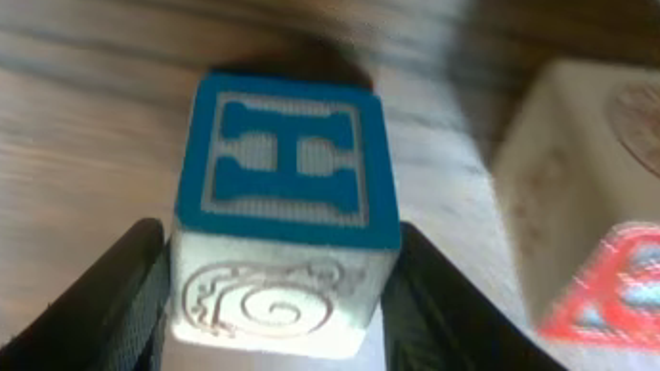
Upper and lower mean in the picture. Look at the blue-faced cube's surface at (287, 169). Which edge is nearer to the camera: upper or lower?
The lower edge

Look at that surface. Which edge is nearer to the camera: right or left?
The left edge

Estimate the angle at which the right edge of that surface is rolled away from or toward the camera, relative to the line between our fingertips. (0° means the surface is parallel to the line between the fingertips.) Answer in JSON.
{"direction": "away", "degrees": 7}

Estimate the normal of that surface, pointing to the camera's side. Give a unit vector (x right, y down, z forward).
[0.19, -0.55, -0.82]

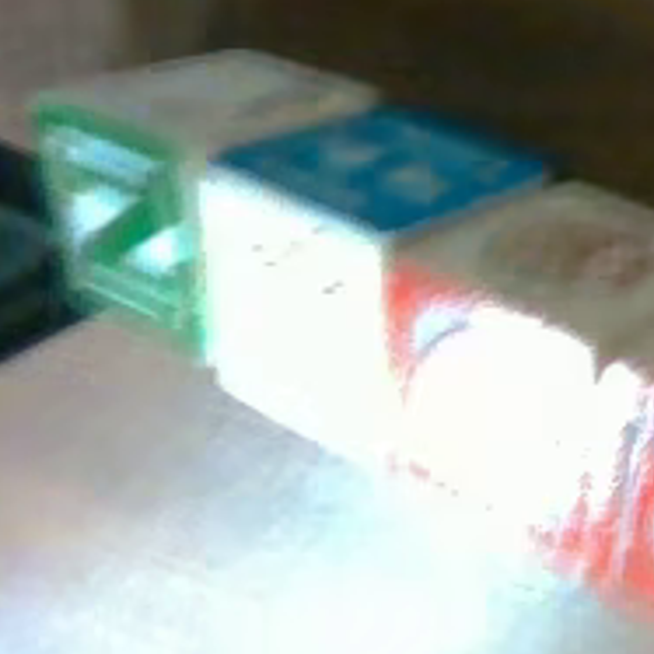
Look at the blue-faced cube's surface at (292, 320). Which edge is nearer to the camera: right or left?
The right edge

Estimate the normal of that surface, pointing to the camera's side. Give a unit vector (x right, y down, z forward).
[-0.76, 0.35, -0.55]

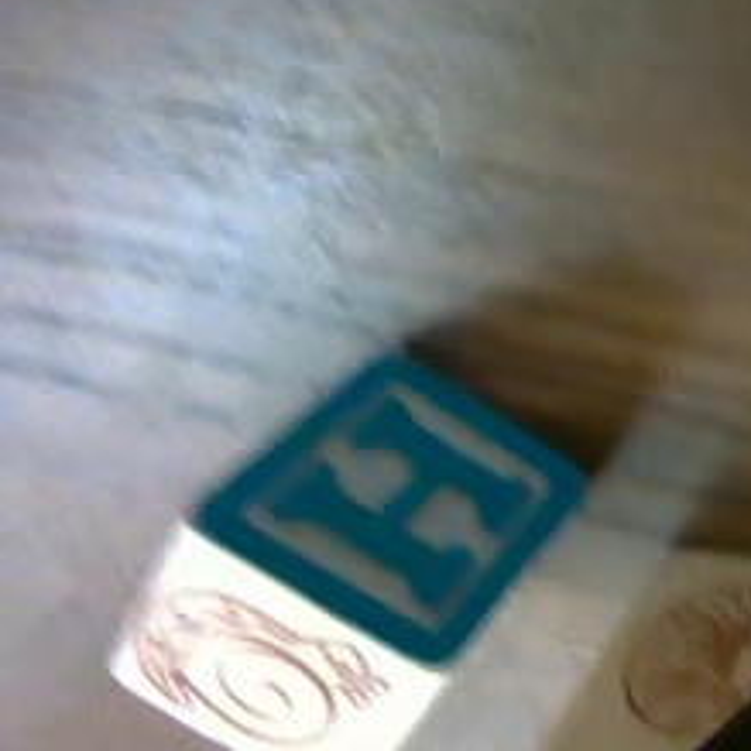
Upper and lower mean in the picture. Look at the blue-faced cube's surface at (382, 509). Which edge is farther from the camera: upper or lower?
The upper edge

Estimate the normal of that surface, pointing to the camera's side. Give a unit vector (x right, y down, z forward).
[0.26, -0.58, -0.77]

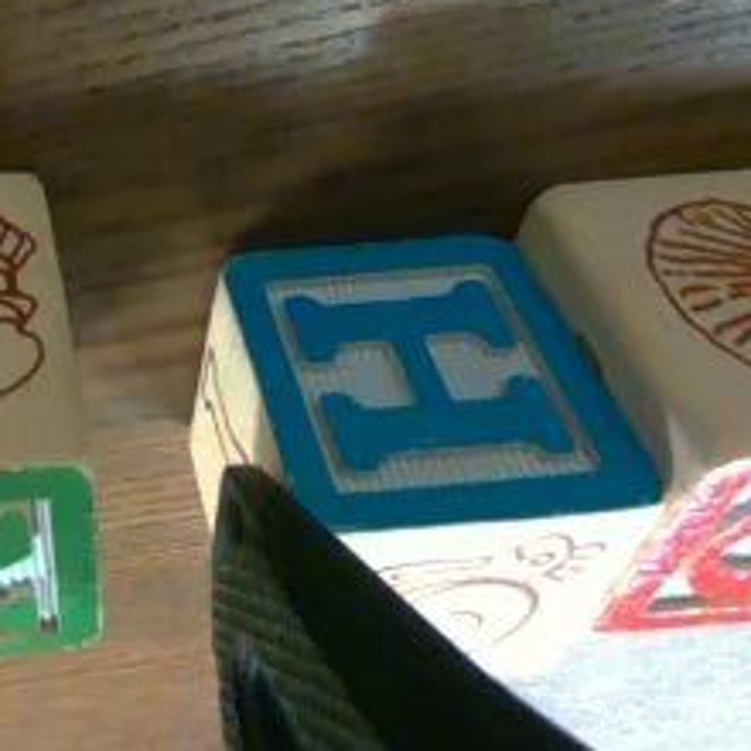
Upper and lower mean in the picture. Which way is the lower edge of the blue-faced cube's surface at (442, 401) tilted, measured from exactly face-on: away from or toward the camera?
Toward

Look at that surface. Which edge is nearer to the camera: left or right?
The left edge

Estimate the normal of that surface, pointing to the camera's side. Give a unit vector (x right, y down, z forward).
[0.21, -0.57, -0.80]

